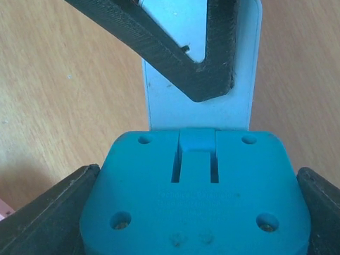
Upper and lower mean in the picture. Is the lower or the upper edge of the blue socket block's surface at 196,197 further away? Upper.
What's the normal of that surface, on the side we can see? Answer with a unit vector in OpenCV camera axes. x=-0.04, y=-0.80, z=-0.60
